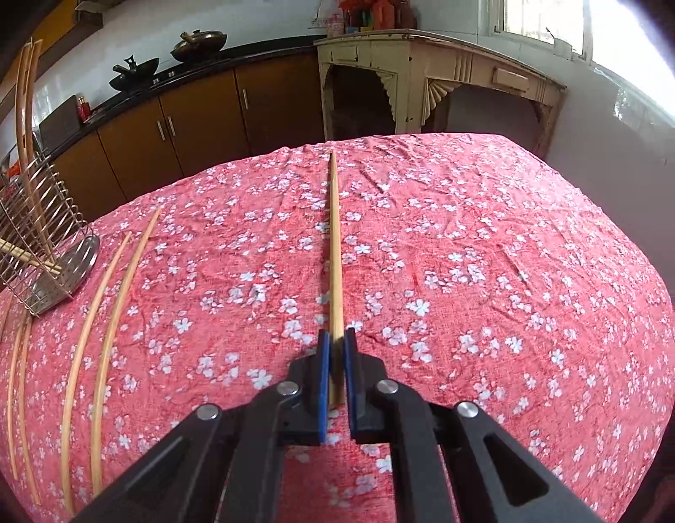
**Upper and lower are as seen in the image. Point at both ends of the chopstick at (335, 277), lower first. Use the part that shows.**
(337, 404) and (333, 150)

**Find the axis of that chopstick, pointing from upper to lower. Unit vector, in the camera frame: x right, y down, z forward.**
x=0.02, y=0.72, z=-0.69

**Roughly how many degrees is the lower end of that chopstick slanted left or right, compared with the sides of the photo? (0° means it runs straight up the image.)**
Right by 1 deg

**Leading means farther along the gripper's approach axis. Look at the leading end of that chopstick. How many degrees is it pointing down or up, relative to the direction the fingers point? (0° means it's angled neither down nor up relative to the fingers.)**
Up by 34 deg

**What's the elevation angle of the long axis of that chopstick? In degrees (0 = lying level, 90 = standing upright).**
1 deg

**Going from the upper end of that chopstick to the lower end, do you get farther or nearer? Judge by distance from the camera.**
Nearer

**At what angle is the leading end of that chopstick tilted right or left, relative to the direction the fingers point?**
Left by 1 deg

